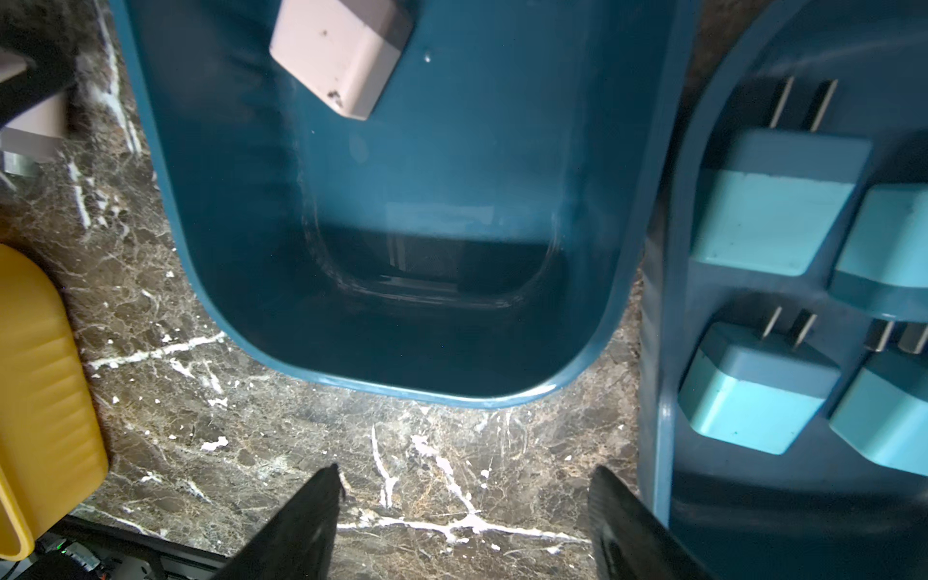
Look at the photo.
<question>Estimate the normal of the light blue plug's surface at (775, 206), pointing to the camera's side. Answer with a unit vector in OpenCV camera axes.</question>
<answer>[-0.16, 0.37, -0.92]</answer>
